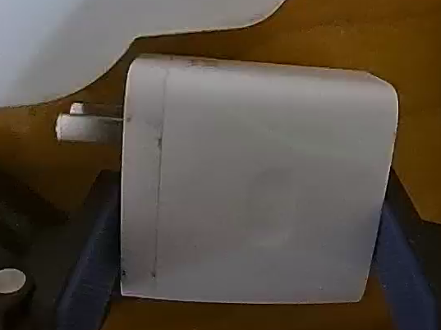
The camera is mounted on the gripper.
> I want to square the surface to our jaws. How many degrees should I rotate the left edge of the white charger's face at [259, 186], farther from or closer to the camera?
Turn it farther from the camera by 3°
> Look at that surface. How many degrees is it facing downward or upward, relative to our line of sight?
Downward by 15°
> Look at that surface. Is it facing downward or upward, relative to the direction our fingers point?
Upward
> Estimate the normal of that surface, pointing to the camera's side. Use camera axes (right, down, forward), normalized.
[0.03, 0.22, -0.98]
